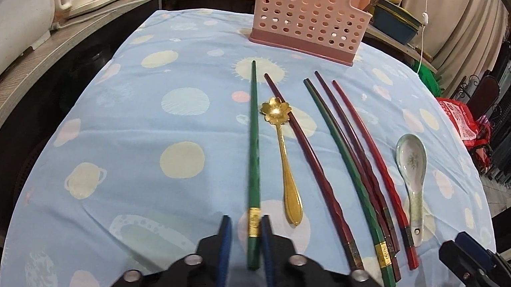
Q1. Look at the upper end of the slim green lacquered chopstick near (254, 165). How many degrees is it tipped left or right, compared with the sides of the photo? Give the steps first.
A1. Ends: upper (253, 60); lower (253, 270)
Result: 0°.

